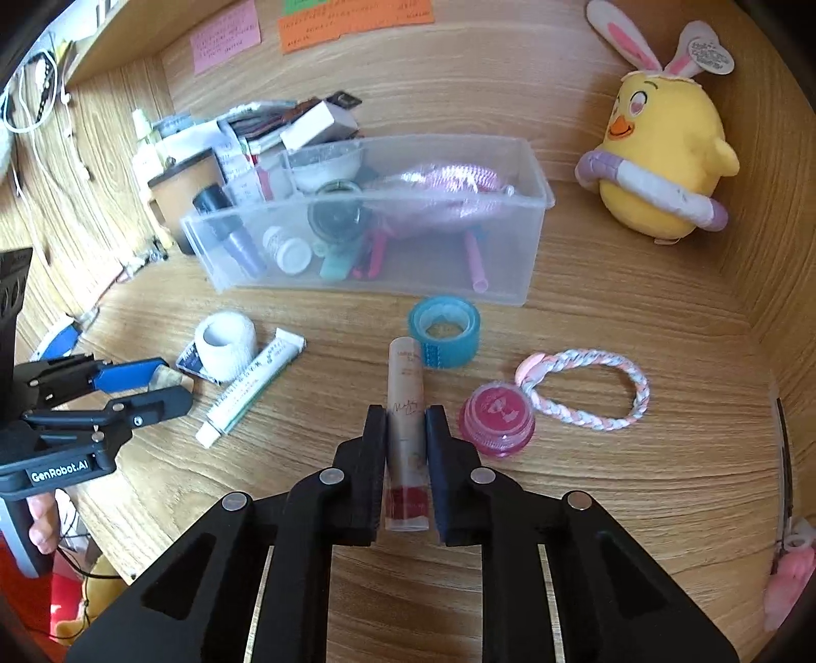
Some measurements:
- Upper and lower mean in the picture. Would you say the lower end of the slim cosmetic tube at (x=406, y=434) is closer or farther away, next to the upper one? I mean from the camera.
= Closer
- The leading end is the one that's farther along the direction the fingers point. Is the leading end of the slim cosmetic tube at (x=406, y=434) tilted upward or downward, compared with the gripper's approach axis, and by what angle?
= 33° up
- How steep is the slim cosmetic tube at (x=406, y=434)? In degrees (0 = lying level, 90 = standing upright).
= 1°
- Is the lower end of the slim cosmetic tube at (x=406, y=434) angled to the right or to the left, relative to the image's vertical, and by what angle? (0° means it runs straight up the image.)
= 2° right
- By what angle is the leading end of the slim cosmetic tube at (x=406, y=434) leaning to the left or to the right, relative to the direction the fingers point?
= 2° left
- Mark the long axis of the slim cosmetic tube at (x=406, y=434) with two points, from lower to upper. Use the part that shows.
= (x=410, y=532) and (x=403, y=336)
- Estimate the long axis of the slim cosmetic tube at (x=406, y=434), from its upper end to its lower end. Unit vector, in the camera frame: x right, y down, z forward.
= x=0.04, y=0.73, z=-0.68
